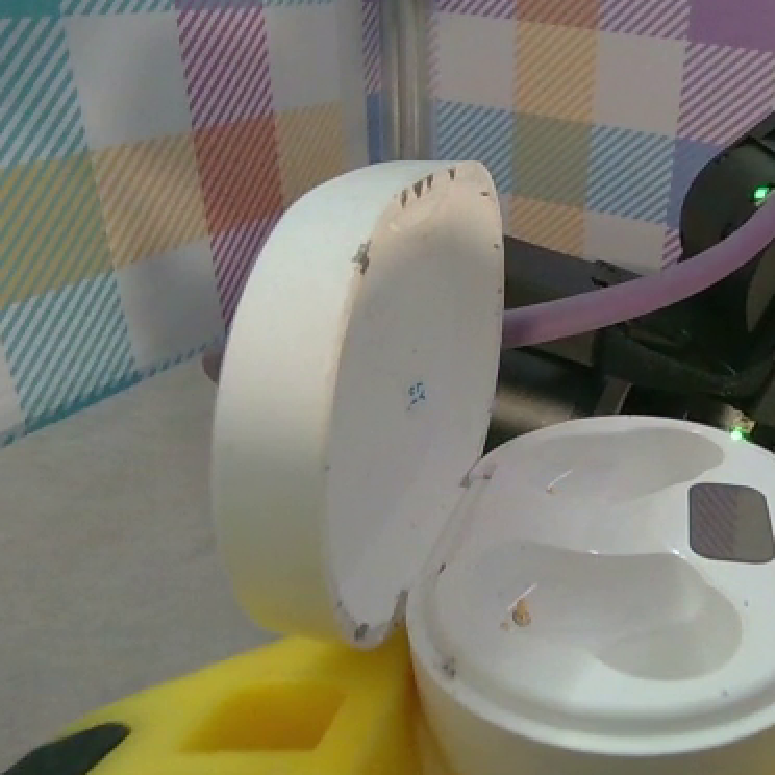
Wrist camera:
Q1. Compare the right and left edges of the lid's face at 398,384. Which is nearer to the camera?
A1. the left edge

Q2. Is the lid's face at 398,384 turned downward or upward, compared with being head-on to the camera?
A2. downward

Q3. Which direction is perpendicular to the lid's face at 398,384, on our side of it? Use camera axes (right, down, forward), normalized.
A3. x=0.92, y=0.08, z=-0.39

